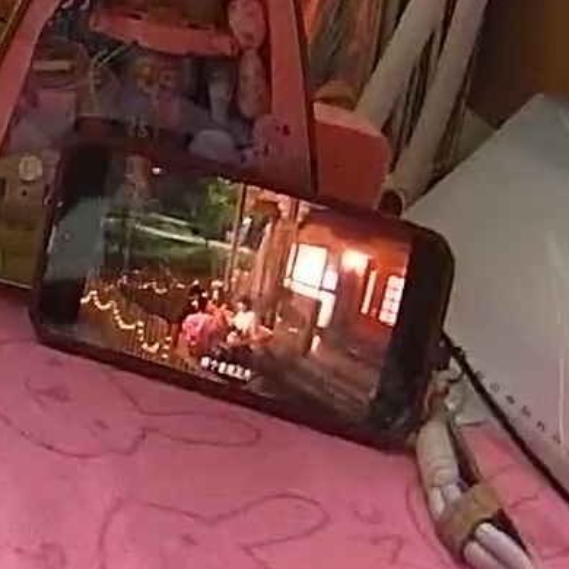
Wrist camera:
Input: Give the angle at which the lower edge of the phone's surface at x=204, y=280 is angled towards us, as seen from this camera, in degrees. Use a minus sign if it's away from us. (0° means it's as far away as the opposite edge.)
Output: -1
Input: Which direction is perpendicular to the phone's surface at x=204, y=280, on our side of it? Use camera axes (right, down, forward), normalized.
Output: [0.11, 0.02, -0.99]
